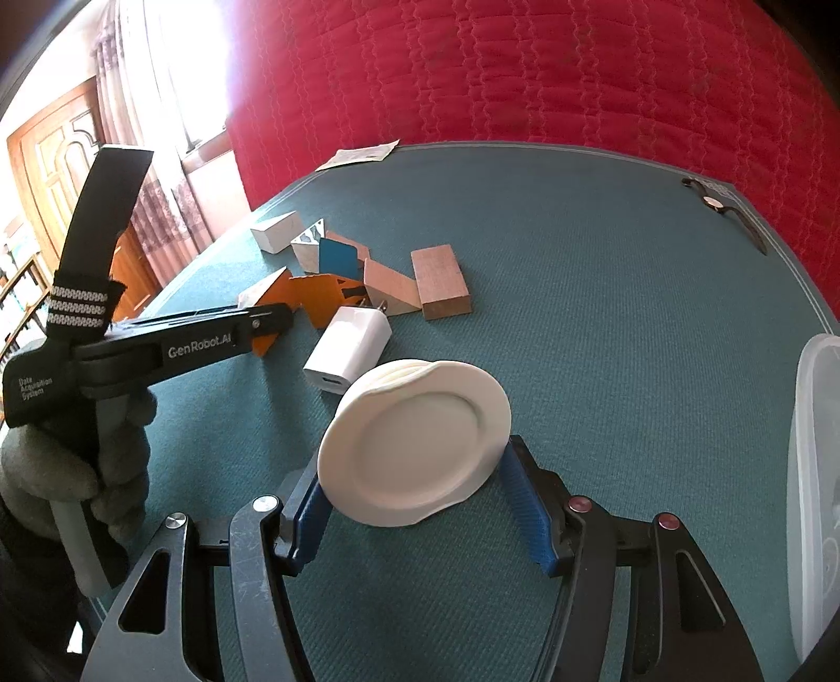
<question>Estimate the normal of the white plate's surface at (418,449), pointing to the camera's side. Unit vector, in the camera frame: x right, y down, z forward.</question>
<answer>[0.35, 0.23, -0.91]</answer>
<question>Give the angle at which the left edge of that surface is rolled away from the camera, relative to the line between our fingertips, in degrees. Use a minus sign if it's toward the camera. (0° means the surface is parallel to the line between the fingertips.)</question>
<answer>-21</answer>
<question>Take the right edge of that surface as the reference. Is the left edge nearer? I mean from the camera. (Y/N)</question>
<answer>Y</answer>
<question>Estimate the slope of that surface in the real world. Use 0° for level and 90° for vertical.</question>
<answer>65°</answer>
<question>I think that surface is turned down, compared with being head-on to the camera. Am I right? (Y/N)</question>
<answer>Y</answer>
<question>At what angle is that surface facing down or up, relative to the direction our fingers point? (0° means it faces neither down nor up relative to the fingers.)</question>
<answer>down by 2°</answer>
